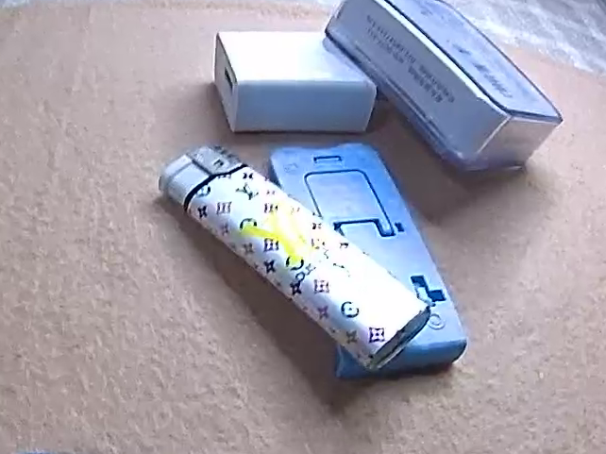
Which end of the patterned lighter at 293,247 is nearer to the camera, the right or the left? Right
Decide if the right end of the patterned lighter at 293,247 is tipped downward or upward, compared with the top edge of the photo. Down
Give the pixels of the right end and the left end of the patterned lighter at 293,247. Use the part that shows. 406,347 and 174,155
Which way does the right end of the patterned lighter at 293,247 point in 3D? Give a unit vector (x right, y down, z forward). x=0.70, y=0.54, z=-0.47
